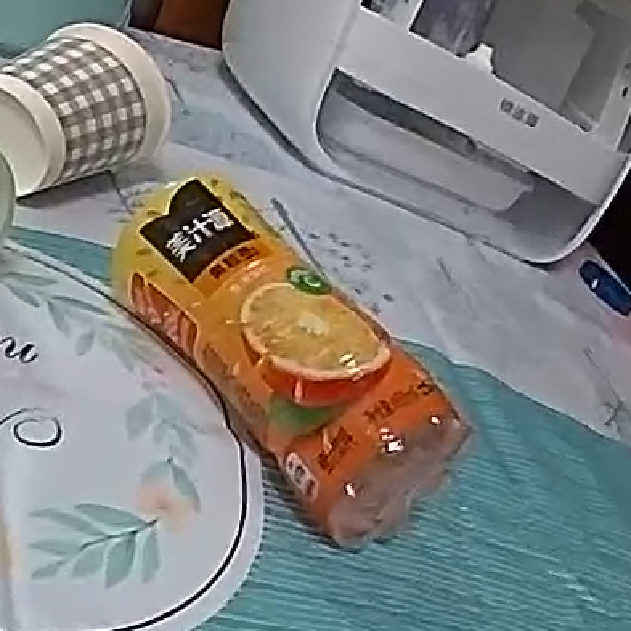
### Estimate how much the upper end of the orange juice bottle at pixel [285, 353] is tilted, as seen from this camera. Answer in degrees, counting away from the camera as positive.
29

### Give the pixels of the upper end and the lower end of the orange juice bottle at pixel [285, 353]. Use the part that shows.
[140, 208] and [416, 510]

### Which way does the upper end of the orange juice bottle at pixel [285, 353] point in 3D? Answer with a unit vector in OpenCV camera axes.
[-0.62, -0.63, 0.47]

